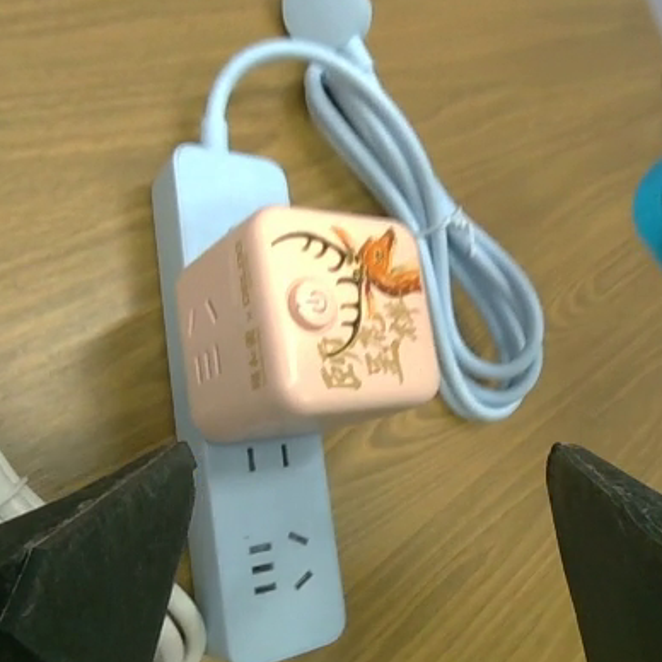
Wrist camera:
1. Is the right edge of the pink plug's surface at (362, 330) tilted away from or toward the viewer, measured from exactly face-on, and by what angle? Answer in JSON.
{"direction": "away", "degrees": 37}
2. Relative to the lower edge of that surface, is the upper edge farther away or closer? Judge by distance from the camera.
farther away
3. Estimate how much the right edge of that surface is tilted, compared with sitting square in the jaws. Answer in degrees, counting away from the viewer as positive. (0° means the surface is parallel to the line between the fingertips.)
38
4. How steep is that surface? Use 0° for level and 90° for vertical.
1°
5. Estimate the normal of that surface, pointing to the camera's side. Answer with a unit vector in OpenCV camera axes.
x=0.54, y=-0.24, z=-0.81
